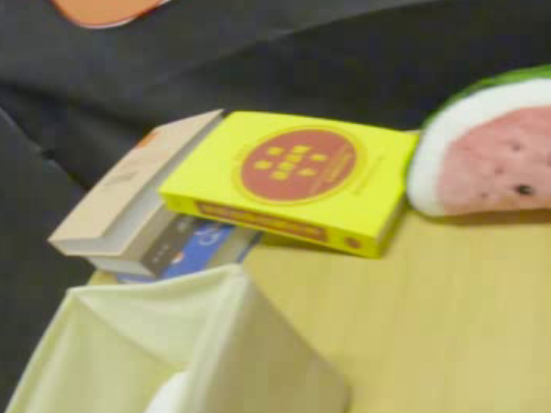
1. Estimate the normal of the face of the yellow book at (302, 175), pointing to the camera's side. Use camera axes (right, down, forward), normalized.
x=-0.23, y=-0.66, z=-0.72
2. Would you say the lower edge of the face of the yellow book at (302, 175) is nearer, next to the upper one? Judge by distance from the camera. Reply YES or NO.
YES
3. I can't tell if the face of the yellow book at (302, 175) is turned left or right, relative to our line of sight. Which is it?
left
